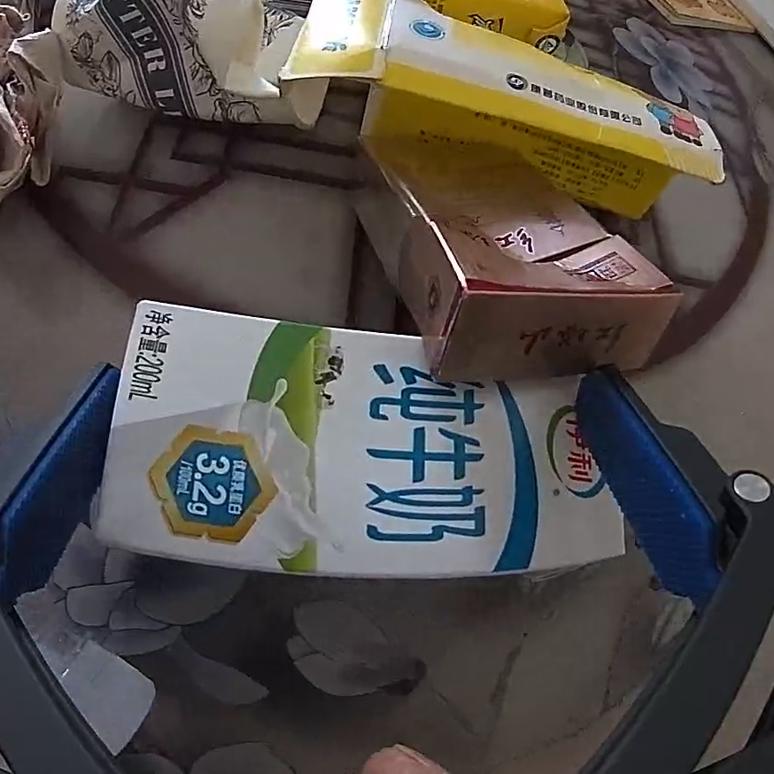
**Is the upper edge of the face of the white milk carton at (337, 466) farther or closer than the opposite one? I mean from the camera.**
Farther

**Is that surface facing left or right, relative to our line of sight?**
Right

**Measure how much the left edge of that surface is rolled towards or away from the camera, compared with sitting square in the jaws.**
10° towards the camera

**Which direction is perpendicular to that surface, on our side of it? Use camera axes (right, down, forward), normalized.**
[0.23, -0.31, -0.92]

